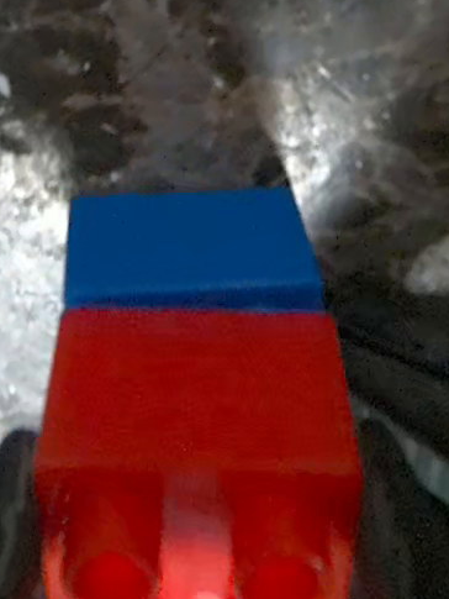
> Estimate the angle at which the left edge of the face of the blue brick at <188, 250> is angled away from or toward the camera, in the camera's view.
2 degrees away
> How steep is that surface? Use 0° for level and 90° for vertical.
83 degrees
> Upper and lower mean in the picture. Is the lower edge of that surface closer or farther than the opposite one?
Closer
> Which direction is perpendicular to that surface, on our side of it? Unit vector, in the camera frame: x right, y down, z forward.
[0.00, -0.67, -0.74]
